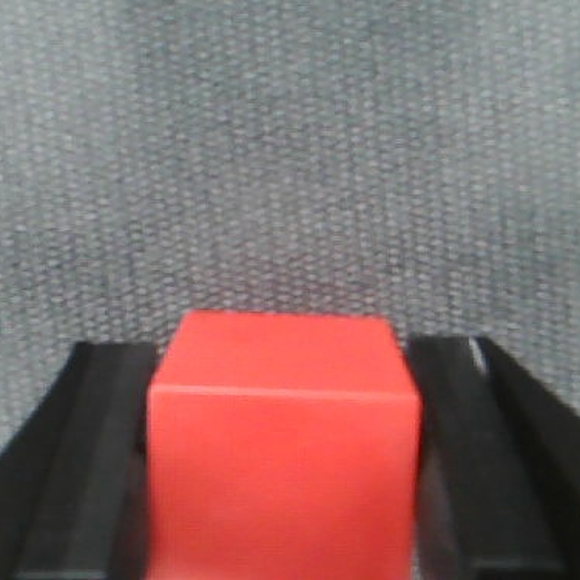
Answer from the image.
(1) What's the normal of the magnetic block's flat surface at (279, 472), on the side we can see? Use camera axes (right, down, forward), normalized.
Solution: x=0.01, y=0.27, z=-0.96
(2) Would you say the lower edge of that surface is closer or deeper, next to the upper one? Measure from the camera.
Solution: deeper
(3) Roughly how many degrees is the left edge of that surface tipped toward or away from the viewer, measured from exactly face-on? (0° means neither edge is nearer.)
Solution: 0 degrees
